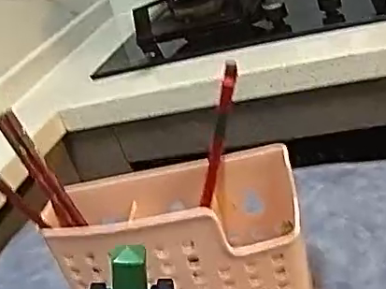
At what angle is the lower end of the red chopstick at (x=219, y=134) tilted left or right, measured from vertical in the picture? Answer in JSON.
{"direction": "left", "degrees": 10}

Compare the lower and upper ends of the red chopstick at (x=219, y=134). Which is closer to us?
the upper end

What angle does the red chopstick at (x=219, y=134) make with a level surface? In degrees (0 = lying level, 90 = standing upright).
65°

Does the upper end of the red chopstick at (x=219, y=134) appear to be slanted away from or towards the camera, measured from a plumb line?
towards

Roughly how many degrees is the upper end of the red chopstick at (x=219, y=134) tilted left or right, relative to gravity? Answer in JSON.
{"direction": "right", "degrees": 23}

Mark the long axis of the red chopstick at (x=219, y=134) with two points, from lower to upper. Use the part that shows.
(x=205, y=207) and (x=232, y=61)

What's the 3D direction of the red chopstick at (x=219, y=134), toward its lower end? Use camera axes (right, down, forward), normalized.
x=-0.12, y=0.81, z=0.58

